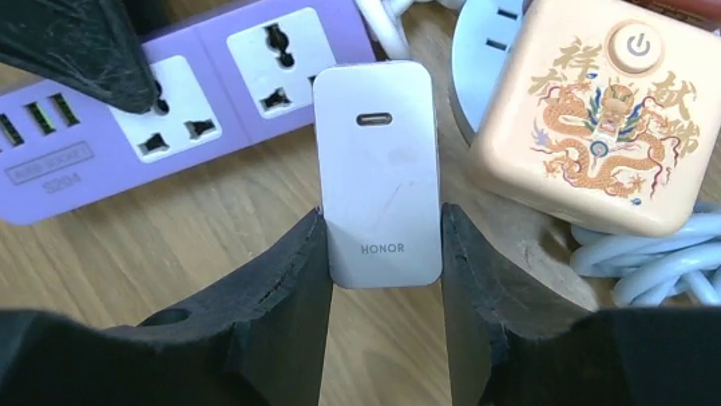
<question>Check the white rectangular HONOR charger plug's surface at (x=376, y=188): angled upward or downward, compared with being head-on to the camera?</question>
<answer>Down.</answer>
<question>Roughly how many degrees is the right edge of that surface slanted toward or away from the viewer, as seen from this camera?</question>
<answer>Toward by 3 degrees.</answer>
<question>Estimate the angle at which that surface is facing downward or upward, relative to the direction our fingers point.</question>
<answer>Up by 40 degrees.</answer>
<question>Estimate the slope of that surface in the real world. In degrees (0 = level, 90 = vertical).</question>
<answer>16 degrees.</answer>
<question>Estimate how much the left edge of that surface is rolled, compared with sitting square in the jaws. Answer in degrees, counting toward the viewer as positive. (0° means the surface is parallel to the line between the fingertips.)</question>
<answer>1</answer>
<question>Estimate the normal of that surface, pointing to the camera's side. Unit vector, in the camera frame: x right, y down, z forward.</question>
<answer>[-0.07, 0.27, -0.96]</answer>
